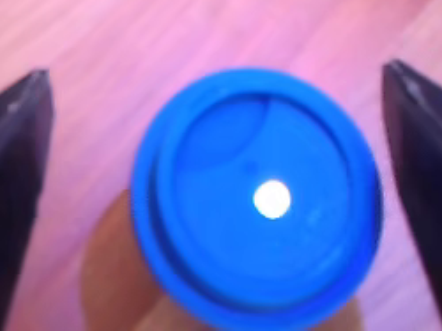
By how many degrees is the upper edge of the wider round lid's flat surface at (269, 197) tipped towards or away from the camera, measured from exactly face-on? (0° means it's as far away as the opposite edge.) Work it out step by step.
Normal (right, down, forward): x=0.12, y=-0.27, z=-0.95
Result: 14° away
